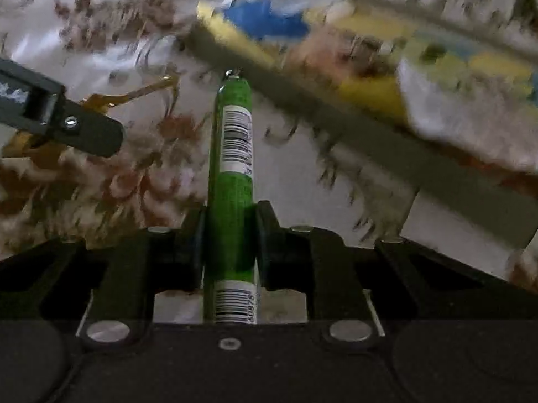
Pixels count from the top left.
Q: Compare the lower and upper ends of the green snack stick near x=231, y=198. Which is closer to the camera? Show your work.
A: Ends: upper x=232, y=71; lower x=231, y=324
Axis, lower to upper (right, down, forward): (-0.05, -0.83, 0.56)
Result: Lower.
